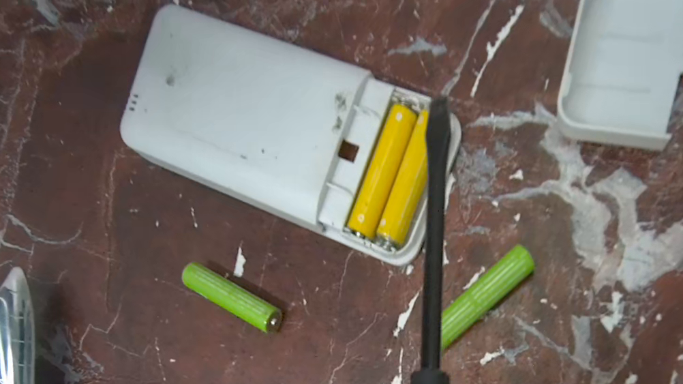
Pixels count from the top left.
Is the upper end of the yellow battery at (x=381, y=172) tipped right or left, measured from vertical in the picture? Right.
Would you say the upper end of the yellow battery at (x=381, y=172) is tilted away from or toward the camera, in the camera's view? Away from the camera.
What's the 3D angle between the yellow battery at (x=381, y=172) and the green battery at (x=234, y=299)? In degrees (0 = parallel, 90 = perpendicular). 87 degrees.
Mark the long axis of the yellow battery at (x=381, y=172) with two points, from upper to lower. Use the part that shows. (x=407, y=106) and (x=357, y=233)
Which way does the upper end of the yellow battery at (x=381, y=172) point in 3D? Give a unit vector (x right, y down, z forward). x=0.42, y=-0.88, z=0.21
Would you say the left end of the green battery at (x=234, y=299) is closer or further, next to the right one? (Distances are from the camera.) Further.
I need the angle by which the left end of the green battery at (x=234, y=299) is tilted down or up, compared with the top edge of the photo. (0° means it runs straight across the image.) Up by 30 degrees.
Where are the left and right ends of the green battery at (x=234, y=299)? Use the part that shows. (x=183, y=269) and (x=280, y=326)
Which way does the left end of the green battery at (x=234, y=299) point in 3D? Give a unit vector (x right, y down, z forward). x=-0.81, y=-0.34, z=0.47
